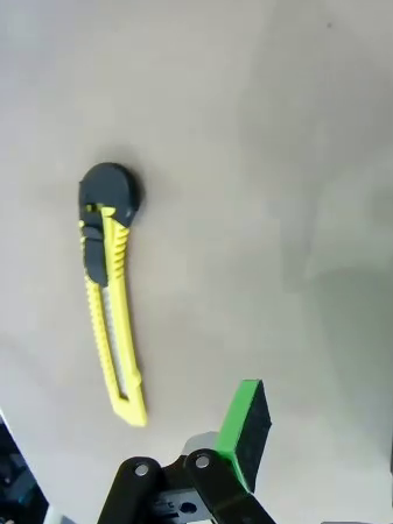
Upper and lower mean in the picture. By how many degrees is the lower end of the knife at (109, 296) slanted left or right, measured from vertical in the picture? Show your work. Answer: Ends: lower (132, 428); upper (102, 163)
Result: 7 degrees right
